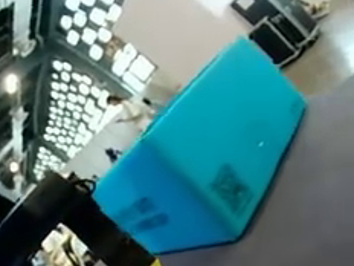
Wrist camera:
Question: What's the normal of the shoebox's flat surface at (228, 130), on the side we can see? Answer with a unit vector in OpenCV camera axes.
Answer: x=0.49, y=-0.41, z=-0.77

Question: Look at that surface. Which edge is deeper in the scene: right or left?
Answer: right

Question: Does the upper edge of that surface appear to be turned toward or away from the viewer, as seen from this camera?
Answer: away

